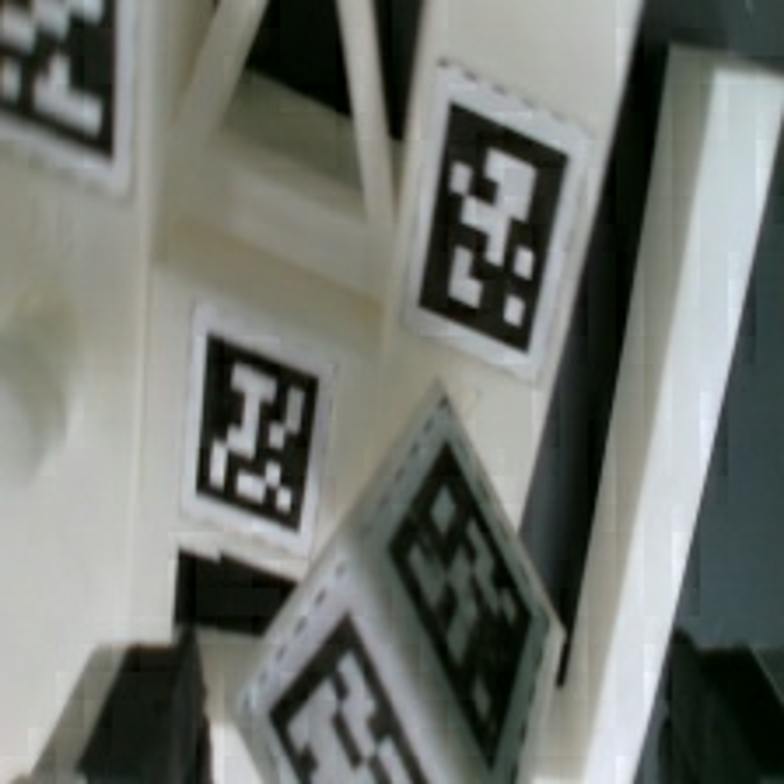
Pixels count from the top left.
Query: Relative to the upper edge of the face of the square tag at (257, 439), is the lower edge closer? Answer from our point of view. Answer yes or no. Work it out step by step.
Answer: Normal (right, down, forward): x=-0.03, y=0.39, z=-0.92
Result: No
